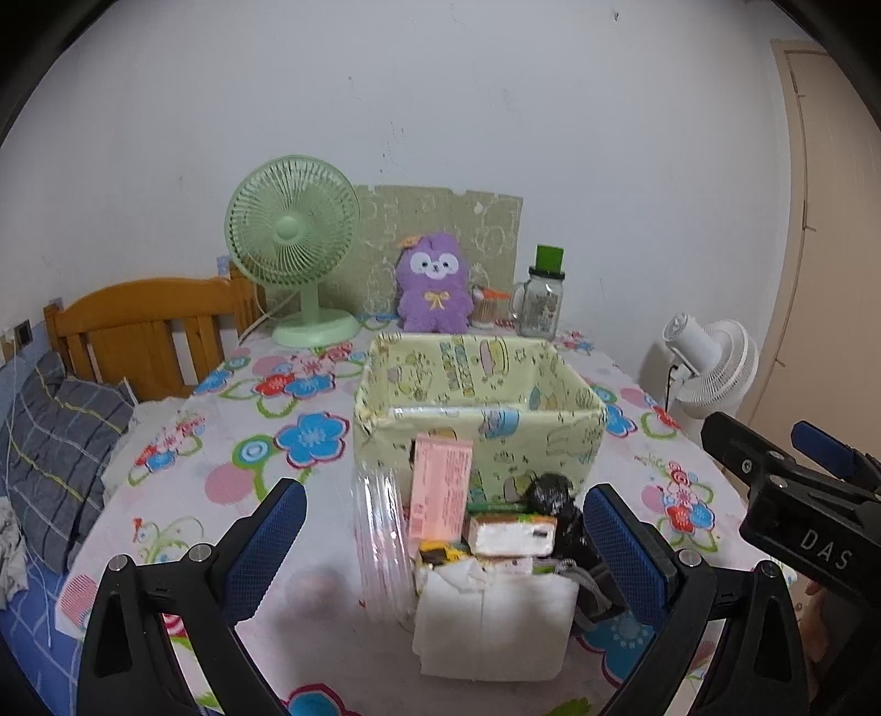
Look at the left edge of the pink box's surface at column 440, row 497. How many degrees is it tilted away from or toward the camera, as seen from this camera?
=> Toward the camera by 3°
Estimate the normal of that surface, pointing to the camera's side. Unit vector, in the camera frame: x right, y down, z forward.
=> x=0.06, y=-0.08, z=-1.00
